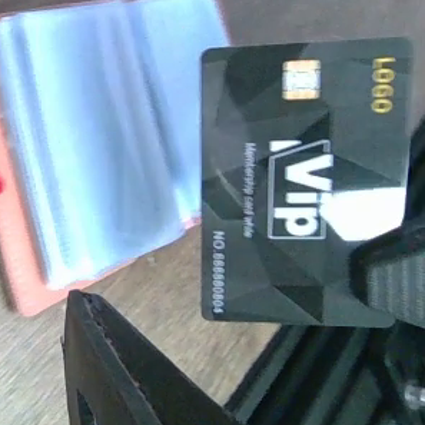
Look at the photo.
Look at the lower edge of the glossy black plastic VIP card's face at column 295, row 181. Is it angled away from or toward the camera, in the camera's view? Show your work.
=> Normal (right, down, forward): x=0.30, y=0.33, z=-0.89
Result: away
